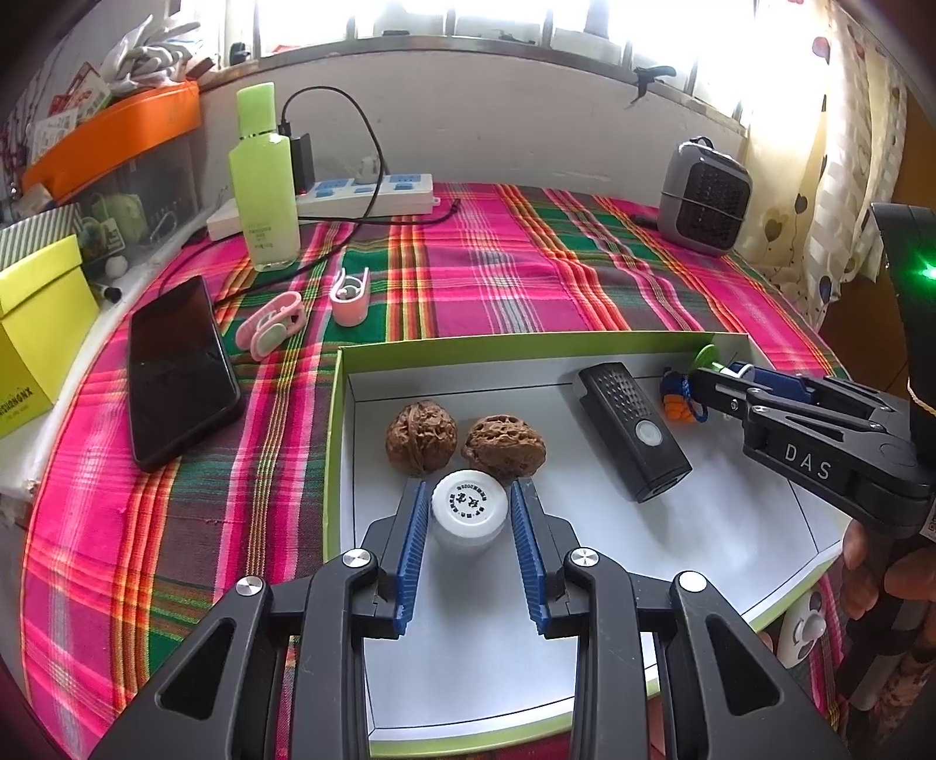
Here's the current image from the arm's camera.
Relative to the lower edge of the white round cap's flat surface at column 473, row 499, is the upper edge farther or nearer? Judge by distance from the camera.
Farther
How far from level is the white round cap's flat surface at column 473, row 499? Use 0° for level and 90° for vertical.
4 degrees
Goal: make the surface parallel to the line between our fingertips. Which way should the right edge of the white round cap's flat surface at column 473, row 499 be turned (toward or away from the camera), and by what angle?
Turn it 5 degrees toward the camera
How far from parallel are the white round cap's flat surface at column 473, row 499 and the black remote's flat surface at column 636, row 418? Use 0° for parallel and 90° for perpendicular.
4 degrees
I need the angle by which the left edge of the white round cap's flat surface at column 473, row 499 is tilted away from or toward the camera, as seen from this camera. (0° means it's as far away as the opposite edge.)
7 degrees toward
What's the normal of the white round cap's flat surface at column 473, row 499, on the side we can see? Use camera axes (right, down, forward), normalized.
(0.11, -0.63, -0.77)
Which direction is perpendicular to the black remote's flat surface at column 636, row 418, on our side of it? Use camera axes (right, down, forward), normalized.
(0.05, -0.65, -0.76)
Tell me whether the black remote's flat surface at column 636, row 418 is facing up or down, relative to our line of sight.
Up
